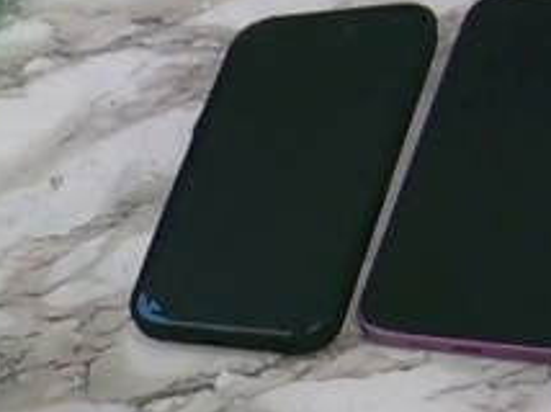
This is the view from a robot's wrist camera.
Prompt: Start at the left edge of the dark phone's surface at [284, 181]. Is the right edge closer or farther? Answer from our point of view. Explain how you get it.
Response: Normal (right, down, forward): (-0.17, -0.62, -0.77)
Result: closer

